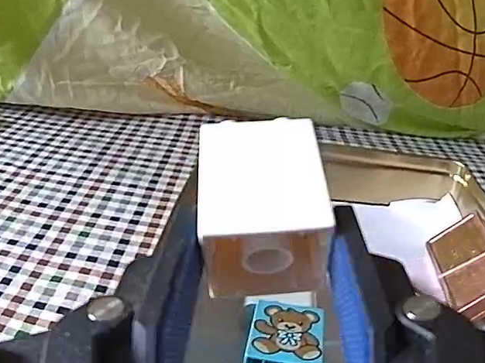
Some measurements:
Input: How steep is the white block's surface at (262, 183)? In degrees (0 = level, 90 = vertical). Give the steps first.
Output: Normal (right, down, forward): [-0.04, -0.65, -0.76]
Up: [0.09, -0.88, -0.46]
Result: 23°
